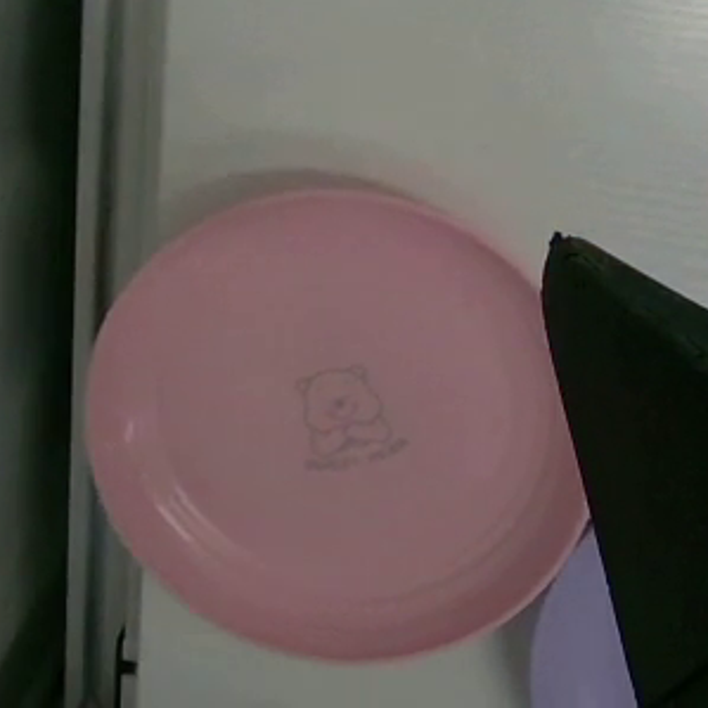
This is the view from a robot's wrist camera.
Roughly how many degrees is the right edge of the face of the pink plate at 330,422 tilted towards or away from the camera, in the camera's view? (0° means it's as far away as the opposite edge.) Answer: 6 deg towards
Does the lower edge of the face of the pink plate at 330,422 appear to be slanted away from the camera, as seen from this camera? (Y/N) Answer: Y
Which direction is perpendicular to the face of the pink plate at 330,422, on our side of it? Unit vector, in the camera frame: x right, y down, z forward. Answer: (-0.07, 0.39, -0.92)
